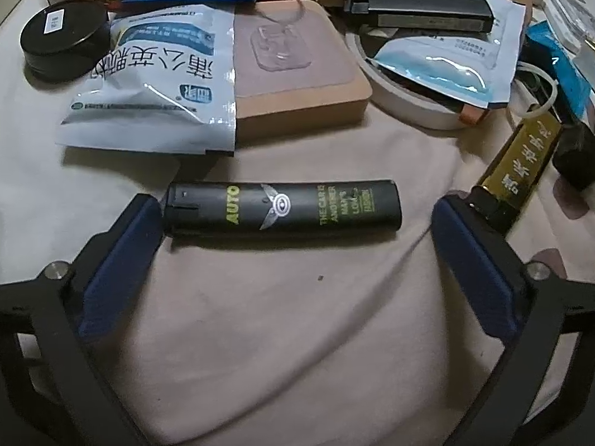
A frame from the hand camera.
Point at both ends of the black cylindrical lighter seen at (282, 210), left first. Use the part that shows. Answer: (163, 207) and (401, 205)
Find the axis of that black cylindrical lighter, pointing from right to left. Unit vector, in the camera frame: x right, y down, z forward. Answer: (-0.99, 0.02, -0.12)
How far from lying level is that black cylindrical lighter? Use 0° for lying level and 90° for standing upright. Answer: 1°
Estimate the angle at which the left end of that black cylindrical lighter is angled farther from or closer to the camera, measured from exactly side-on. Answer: Closer by 5°
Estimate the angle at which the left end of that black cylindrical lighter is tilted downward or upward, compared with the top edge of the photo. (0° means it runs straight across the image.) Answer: Down by 1°
